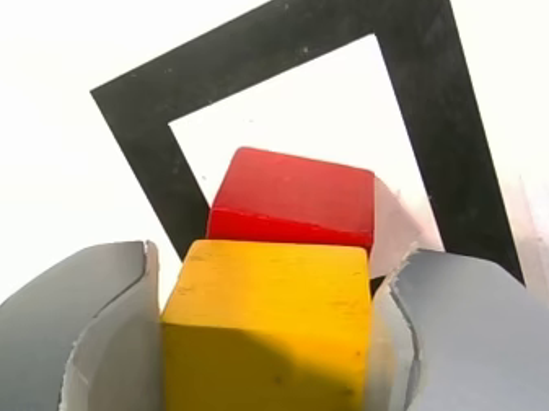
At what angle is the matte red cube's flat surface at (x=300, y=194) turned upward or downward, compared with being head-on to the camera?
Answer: 64 deg up
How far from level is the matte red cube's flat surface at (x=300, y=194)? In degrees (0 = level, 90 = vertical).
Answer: 90 deg
